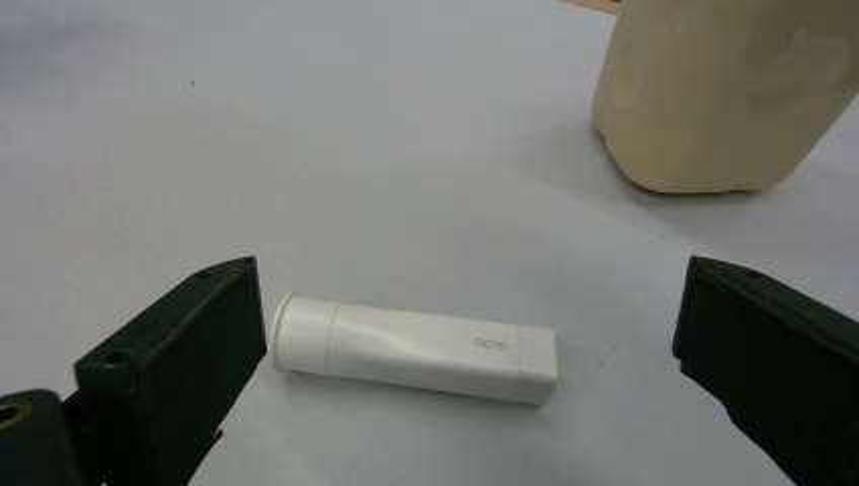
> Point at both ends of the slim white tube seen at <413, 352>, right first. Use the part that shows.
<556, 372> and <270, 330>
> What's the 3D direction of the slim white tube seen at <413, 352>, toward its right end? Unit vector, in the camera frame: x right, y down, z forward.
(0.99, 0.13, -0.05)
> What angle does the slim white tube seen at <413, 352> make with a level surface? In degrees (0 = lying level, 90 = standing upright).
3 degrees
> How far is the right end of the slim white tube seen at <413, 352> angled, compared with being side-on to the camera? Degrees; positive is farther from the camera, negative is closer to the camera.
-3
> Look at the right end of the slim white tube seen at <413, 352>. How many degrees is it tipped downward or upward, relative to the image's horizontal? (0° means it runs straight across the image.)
Downward by 8 degrees
